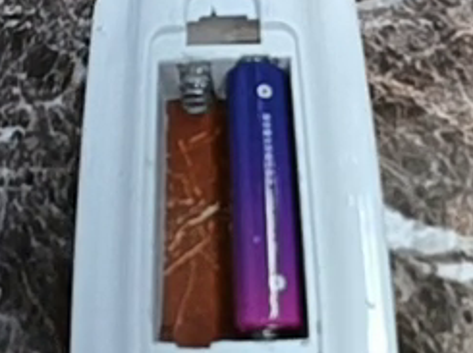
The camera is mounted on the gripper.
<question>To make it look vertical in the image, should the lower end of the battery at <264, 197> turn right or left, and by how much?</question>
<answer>turn it 3° left</answer>
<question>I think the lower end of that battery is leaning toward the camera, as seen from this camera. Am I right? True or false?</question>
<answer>true</answer>
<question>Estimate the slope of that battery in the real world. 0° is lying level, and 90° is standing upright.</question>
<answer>0°</answer>
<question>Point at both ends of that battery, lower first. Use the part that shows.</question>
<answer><271, 336> and <256, 58></answer>
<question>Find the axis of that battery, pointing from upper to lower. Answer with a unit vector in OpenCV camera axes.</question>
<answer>[0.03, 0.92, -0.39]</answer>
